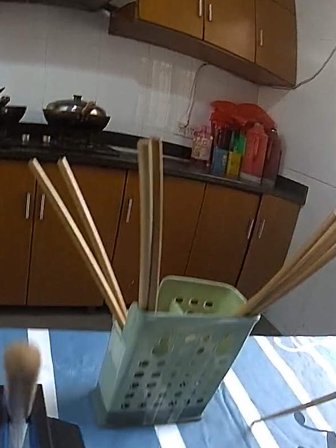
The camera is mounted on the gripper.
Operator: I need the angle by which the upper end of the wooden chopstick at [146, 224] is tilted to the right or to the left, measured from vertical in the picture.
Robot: 0°.
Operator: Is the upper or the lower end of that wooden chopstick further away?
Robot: Lower.
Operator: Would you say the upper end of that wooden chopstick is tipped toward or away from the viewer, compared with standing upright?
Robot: Toward.
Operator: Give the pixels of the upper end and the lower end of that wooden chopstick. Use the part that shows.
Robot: [144, 138] and [142, 310]
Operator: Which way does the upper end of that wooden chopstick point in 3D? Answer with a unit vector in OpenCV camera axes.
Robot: [0.06, -0.85, -0.52]
